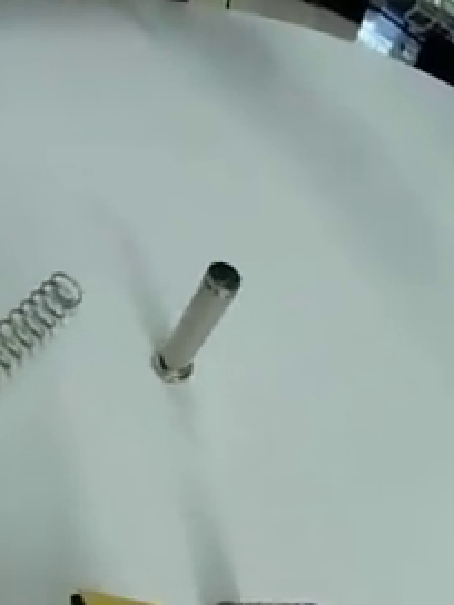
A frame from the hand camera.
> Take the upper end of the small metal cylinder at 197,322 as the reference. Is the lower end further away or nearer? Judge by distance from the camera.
Further away.
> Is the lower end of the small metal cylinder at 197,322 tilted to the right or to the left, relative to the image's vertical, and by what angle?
31° left.
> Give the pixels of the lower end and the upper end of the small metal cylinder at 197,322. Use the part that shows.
163,378 and 230,265
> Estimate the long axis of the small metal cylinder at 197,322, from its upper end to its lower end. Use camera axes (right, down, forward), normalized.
[-0.38, 0.57, 0.73]
